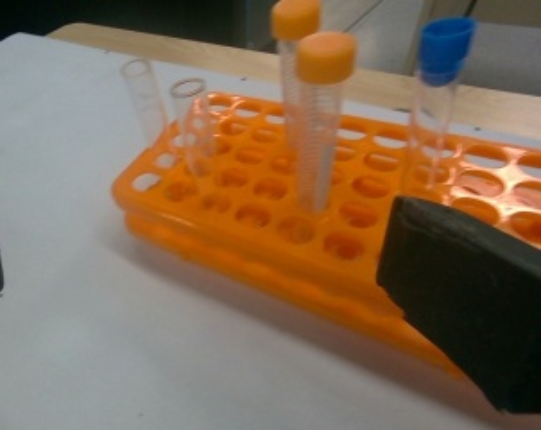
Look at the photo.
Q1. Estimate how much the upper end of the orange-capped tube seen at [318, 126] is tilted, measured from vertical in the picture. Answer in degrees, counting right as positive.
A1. 6

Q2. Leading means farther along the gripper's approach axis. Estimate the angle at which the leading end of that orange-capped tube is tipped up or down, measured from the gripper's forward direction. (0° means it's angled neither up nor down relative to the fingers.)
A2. 59° down

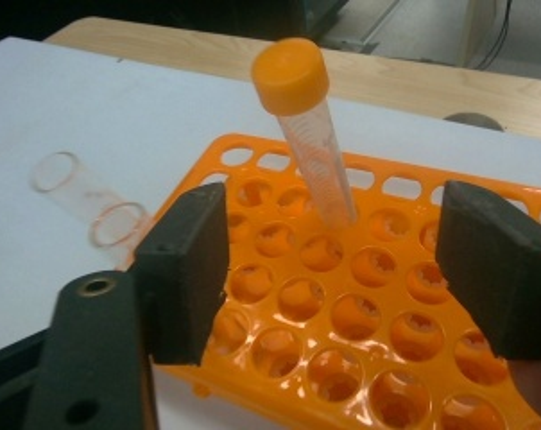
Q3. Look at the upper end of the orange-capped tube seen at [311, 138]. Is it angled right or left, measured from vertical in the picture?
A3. left

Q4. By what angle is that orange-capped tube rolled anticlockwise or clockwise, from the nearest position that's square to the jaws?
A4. 19° anticlockwise

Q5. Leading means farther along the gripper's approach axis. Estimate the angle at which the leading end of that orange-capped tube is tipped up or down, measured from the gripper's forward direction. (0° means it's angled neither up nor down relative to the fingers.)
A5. 48° down

